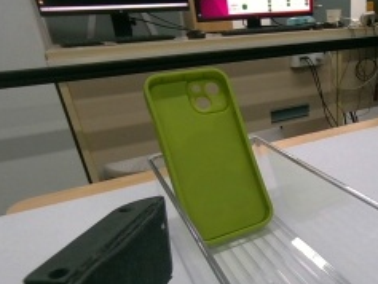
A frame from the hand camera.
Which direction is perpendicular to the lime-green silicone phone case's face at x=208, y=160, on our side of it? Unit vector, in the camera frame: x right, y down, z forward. [0.11, -0.33, -0.94]
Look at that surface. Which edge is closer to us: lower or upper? The lower edge.
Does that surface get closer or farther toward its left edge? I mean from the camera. Closer.
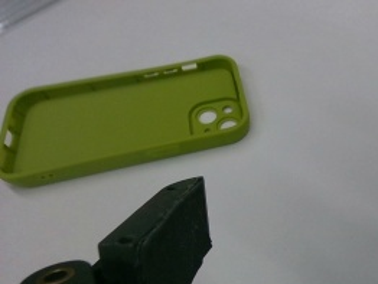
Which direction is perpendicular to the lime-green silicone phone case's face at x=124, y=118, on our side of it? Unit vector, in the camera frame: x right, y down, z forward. [-0.27, -0.57, -0.77]
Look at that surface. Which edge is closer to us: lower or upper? The lower edge.
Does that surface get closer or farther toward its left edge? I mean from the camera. Farther.
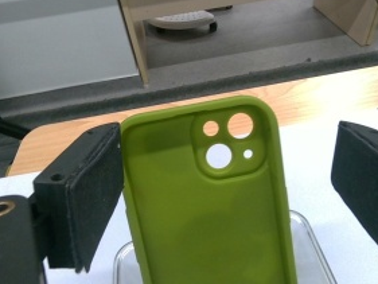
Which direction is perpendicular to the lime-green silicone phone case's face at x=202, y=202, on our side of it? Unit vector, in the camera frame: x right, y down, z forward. [0.03, 0.21, -0.98]
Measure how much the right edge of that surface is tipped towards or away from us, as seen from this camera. Away from us by 5 degrees.
